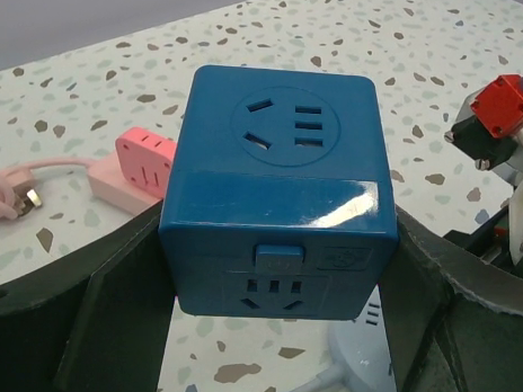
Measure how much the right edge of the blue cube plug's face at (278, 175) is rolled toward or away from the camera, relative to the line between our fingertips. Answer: 4 deg away from the camera
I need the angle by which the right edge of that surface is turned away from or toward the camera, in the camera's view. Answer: 3 deg away from the camera
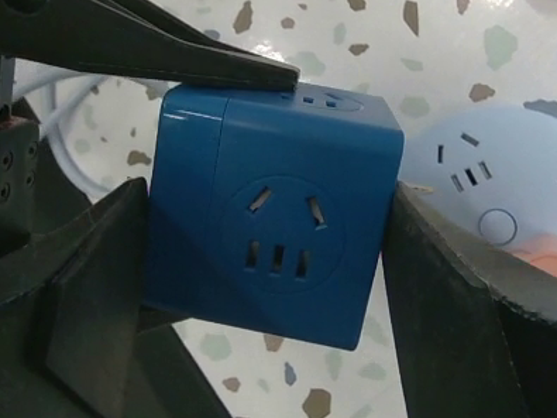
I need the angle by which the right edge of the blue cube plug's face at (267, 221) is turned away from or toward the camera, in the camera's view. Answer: 5 deg toward the camera
